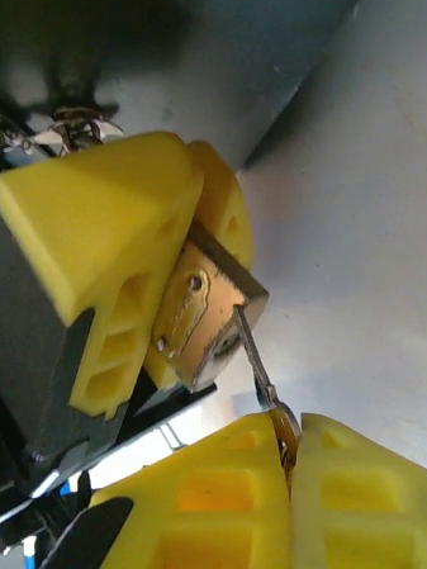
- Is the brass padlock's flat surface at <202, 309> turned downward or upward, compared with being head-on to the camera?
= down
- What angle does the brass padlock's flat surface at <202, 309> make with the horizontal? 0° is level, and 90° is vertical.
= 41°
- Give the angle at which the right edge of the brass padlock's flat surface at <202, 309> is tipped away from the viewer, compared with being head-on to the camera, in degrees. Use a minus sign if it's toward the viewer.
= -34
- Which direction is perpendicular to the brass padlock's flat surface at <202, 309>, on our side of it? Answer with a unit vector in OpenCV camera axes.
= [-0.53, 0.18, -0.83]
